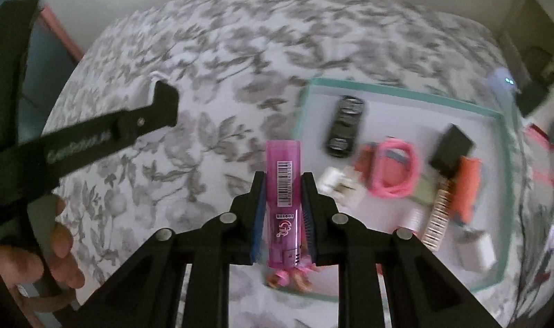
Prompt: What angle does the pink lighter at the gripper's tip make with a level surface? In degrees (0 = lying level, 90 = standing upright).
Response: 14 degrees.

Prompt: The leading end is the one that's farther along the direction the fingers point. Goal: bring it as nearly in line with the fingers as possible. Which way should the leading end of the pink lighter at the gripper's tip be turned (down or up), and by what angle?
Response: Turn it 62 degrees down.

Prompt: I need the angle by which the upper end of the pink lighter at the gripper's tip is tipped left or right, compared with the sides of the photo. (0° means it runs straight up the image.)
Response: 0 degrees.

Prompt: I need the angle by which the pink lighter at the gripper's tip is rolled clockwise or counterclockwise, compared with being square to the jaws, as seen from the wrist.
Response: 0 degrees.

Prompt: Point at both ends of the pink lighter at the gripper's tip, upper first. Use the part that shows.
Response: (283,140) and (283,269)

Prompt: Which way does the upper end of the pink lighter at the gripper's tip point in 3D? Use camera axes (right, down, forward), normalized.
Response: x=0.00, y=-1.00, z=0.04

